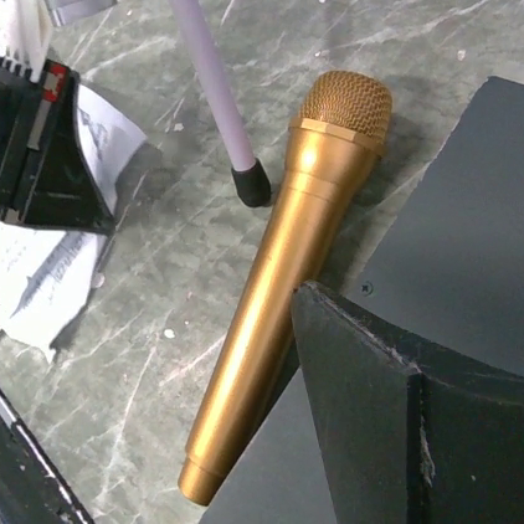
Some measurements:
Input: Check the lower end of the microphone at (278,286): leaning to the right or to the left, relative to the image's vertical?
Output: Left.
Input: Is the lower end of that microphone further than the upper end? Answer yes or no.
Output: Yes.
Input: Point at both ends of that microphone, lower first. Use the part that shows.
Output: (193,501) and (361,75)
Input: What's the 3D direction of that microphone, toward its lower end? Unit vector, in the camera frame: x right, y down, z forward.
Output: [-0.36, 0.93, 0.12]
